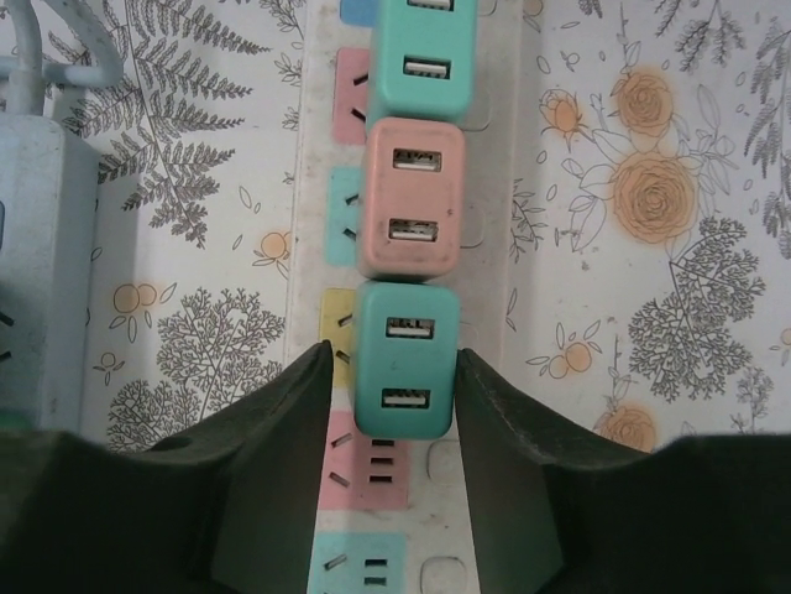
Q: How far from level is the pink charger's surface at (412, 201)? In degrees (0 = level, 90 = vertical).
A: 0°
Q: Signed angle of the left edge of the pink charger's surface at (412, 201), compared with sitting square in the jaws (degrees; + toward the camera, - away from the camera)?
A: 7
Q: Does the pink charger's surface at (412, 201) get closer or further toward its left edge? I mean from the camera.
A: closer
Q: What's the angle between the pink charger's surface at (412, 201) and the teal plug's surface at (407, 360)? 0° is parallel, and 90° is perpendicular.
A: 4°
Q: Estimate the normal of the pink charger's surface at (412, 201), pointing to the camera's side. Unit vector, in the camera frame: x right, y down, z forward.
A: [0.11, 0.00, -0.99]
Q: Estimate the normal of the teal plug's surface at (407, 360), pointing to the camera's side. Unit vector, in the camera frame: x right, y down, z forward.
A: [0.11, 0.06, -0.99]
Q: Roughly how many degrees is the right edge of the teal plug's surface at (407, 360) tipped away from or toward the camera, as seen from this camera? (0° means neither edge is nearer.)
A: away by 8°
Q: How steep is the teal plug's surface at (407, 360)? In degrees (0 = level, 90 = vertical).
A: 3°
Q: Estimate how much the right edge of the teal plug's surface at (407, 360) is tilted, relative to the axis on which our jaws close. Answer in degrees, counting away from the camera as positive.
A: 7
